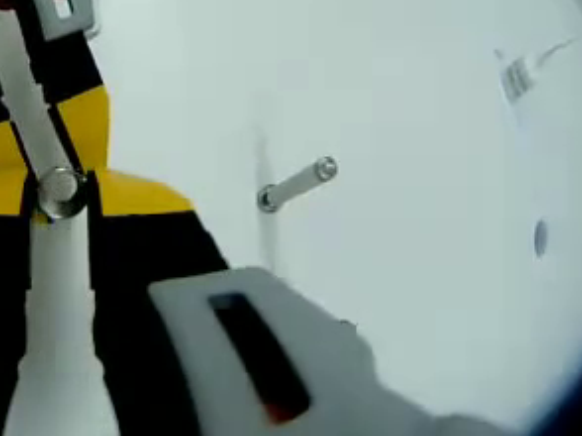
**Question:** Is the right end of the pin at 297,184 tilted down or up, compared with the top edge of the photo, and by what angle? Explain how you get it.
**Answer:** Ends: right 336,161; left 257,205
Result: 29 deg up

